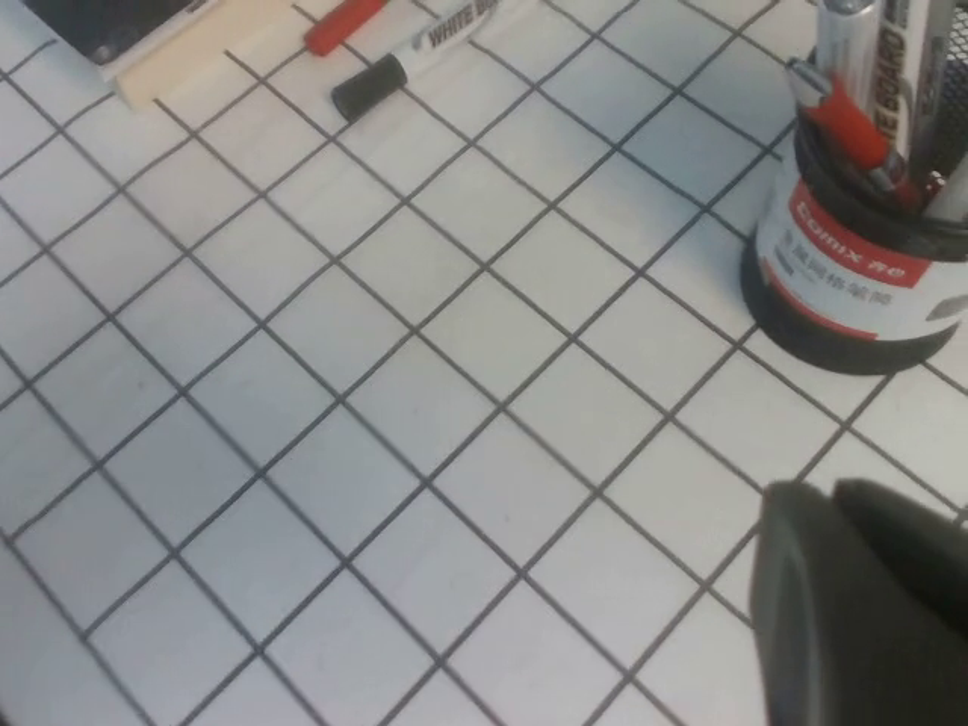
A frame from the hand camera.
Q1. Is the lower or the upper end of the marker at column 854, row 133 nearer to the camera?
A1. the upper end

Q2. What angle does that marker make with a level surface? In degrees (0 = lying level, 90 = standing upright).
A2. 36°

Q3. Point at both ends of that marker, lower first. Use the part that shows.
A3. column 920, row 207 and column 789, row 60

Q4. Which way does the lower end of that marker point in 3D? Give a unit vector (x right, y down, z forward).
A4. [0.73, 0.61, 0.31]

